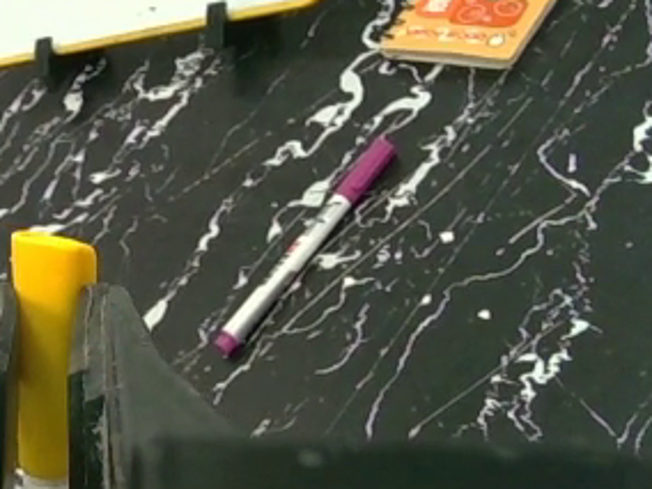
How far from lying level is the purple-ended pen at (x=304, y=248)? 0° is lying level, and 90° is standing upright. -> 0 deg
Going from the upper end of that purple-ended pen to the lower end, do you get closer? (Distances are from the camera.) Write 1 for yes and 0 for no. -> 1
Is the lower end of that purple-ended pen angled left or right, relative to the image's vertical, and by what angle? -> left by 39 deg
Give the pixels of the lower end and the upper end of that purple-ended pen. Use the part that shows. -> (x=221, y=352) and (x=390, y=141)
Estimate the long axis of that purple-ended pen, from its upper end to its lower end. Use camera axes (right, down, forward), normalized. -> (-0.57, 0.73, -0.37)
